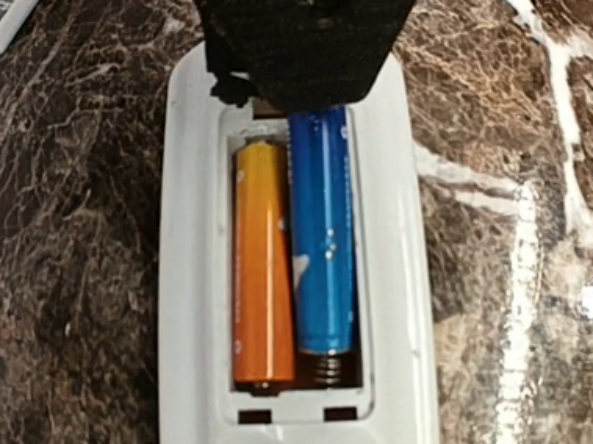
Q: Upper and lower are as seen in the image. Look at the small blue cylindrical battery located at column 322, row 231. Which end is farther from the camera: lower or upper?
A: upper
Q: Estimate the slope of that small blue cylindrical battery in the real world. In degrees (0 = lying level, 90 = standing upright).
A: 7°
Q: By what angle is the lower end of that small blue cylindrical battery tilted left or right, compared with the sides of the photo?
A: right by 2°
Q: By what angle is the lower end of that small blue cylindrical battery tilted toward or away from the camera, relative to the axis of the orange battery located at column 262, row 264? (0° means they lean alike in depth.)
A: away by 7°
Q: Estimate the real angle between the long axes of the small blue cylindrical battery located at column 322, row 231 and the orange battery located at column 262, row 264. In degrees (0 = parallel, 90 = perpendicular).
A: 7°
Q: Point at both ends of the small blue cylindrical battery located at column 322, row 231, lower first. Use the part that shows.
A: column 327, row 354 and column 316, row 109
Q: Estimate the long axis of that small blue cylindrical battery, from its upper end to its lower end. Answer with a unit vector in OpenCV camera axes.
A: [0.03, 0.98, -0.21]
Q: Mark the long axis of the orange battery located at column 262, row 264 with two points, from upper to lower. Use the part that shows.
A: column 260, row 142 and column 266, row 386
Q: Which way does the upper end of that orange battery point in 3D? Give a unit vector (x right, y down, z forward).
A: [-0.04, -0.94, 0.33]
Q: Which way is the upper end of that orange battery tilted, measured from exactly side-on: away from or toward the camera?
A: away
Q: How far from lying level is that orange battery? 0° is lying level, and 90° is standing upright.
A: 0°
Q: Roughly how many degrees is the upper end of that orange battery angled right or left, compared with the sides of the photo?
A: left by 1°
